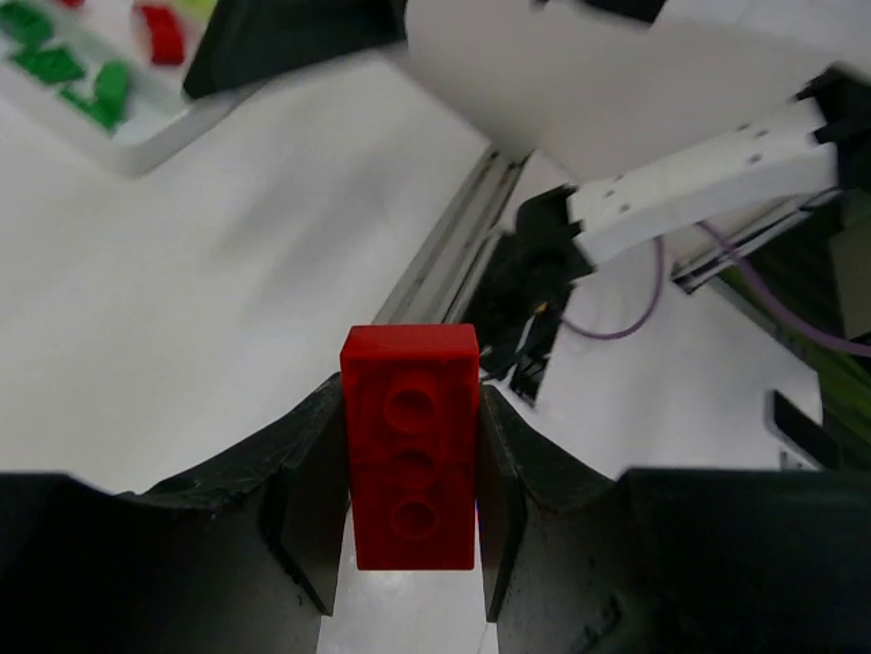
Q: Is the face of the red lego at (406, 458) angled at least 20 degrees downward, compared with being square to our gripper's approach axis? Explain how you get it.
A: Normal (right, down, forward): [0.01, 0.29, -0.96]
Fingers: [0.01, -0.77, 0.64]
Result: No.
